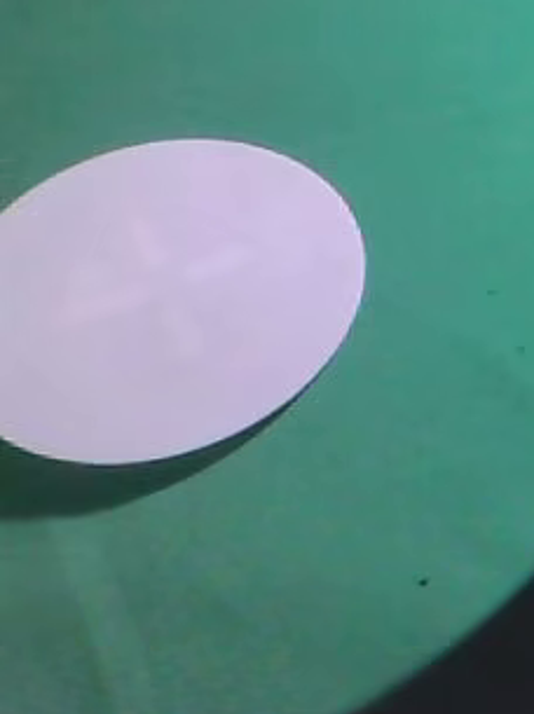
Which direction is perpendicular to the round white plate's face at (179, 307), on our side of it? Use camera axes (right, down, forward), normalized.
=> x=-0.20, y=-0.51, z=-0.84
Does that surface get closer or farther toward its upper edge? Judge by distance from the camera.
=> Farther.
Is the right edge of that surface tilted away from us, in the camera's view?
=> No.
